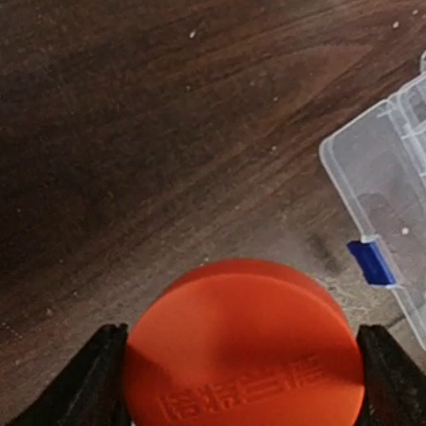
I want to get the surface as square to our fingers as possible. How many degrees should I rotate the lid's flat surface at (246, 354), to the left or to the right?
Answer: turn it 2° right
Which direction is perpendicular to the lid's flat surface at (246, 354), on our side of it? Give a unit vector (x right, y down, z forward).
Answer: x=-0.08, y=0.02, z=-1.00
